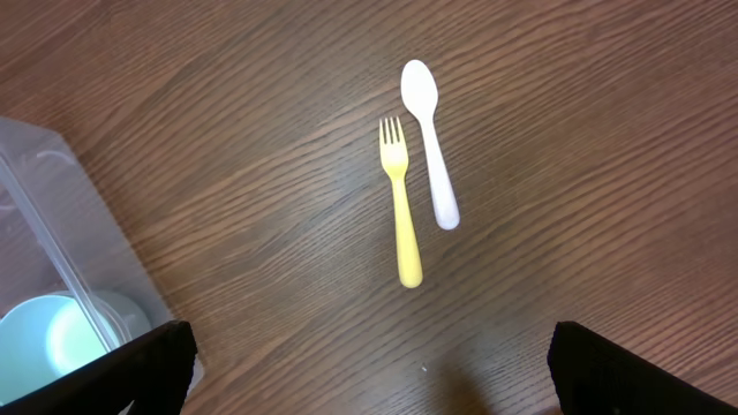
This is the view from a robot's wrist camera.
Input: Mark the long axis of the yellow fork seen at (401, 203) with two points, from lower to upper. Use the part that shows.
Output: (412, 287) and (389, 118)
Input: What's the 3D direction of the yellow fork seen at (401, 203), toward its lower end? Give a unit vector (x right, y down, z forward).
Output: x=0.14, y=0.99, z=0.01
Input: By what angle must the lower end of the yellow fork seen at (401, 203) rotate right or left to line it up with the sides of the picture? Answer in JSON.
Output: {"turn": "left", "degrees": 8}
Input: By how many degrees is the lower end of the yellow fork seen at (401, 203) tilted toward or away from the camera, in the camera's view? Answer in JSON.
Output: {"direction": "none", "degrees": 0}
